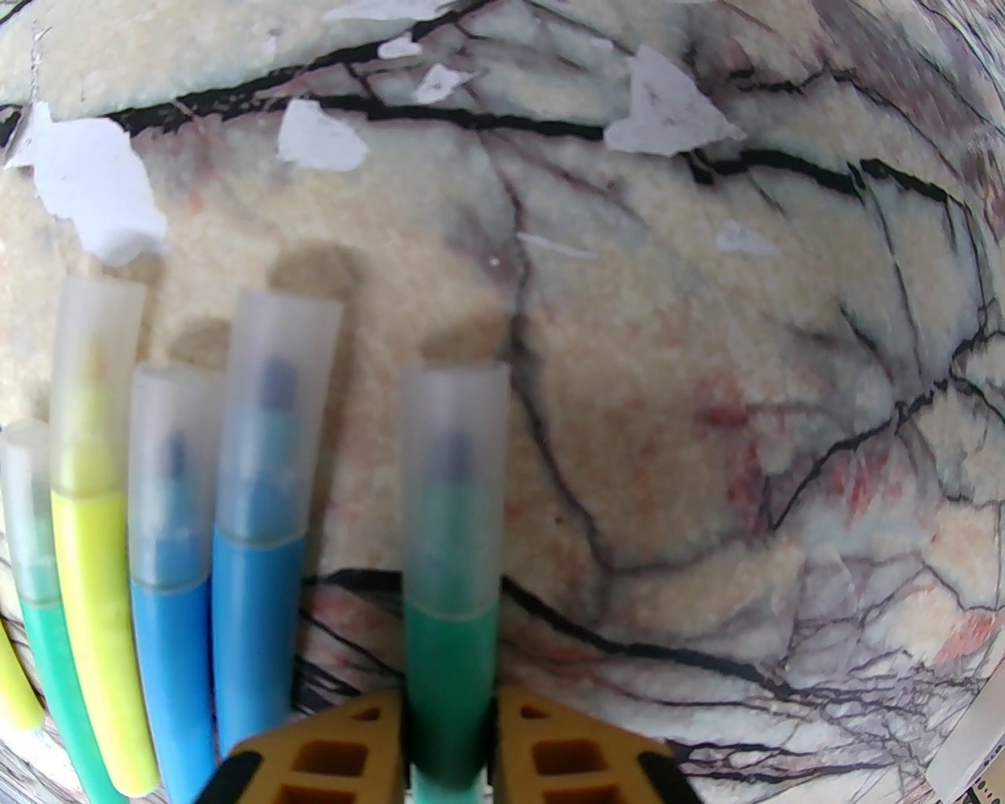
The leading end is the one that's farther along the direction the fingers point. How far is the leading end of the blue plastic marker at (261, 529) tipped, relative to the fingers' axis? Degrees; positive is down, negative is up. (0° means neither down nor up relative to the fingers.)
-70
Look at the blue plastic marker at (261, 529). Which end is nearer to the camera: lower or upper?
the upper end
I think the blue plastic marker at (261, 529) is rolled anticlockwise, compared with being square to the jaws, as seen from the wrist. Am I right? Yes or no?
no
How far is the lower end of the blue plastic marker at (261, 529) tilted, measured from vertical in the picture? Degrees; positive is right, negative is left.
-6
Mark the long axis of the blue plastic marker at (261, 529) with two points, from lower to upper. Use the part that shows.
(251, 757) and (297, 295)
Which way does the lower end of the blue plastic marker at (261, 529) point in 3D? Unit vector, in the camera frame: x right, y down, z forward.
x=-0.22, y=0.97, z=0.09
